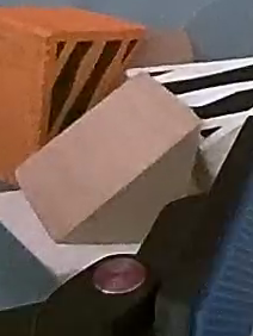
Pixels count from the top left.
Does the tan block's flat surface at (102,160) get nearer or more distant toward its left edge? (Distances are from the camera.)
more distant

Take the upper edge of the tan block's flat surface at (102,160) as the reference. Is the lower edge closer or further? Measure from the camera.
closer

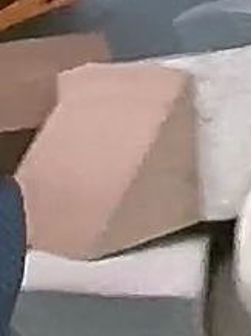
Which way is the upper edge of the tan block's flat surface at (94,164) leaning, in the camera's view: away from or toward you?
away from me

